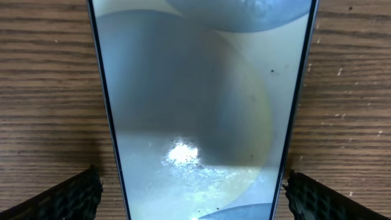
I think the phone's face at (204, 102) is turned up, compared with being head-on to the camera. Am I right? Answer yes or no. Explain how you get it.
Normal (right, down, forward): [0.00, 0.38, -0.93]
Result: No.

